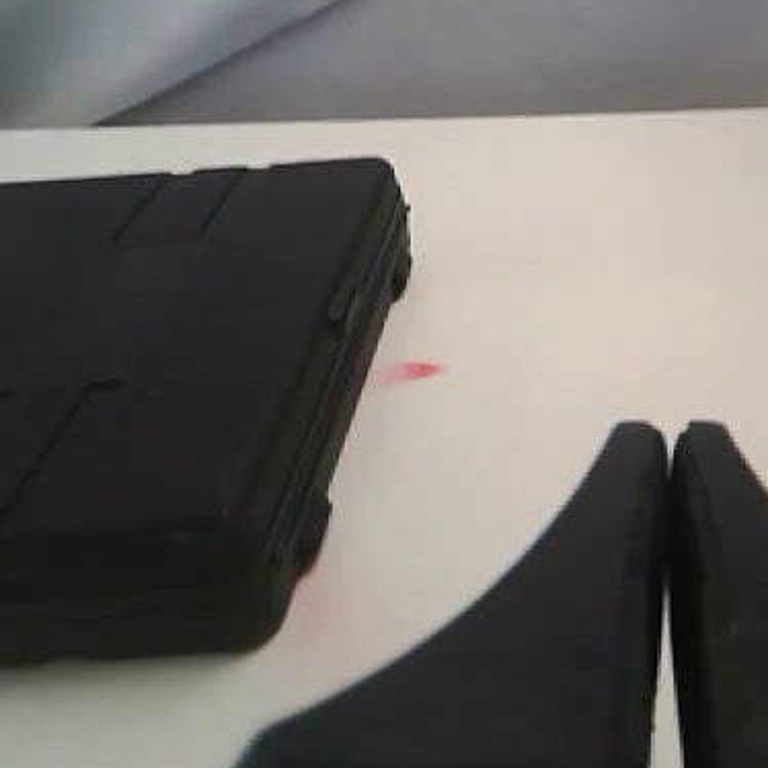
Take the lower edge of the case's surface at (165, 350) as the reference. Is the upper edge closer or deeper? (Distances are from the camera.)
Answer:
deeper
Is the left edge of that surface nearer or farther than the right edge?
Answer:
farther
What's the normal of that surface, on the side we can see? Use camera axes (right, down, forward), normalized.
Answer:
(-0.18, -0.79, -0.58)
